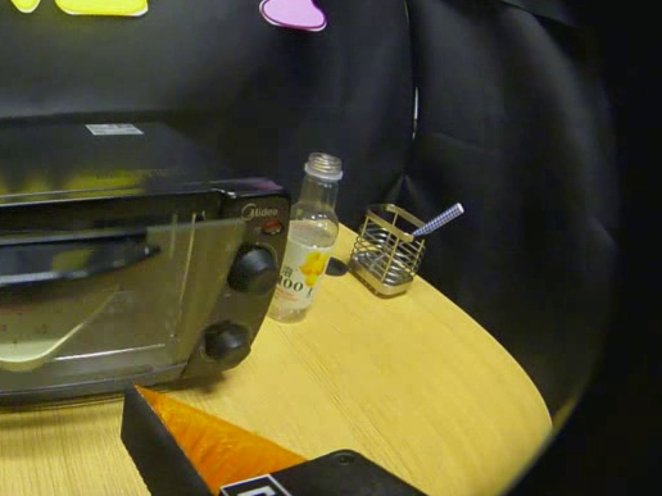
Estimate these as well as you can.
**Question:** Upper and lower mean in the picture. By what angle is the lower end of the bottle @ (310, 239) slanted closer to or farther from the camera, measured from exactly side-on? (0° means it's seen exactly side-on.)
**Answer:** farther by 13°

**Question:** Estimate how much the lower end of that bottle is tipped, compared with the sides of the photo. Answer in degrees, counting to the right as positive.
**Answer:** -13

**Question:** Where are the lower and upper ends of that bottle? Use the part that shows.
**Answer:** (285, 322) and (325, 153)

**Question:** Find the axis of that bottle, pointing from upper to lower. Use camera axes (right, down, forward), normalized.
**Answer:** [-0.23, 0.95, 0.22]

